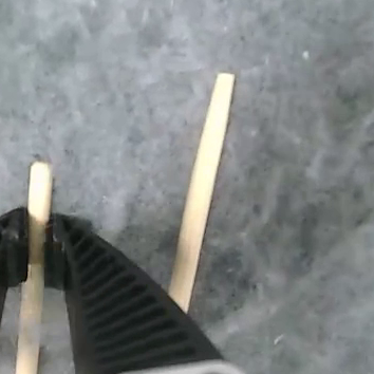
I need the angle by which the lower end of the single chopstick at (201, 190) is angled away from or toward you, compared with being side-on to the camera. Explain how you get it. Ends: lower (176, 309); upper (226, 72)
Axis, upper to lower (right, down, forward): (-0.20, 0.97, 0.14)
Result: Away from me by 9°.
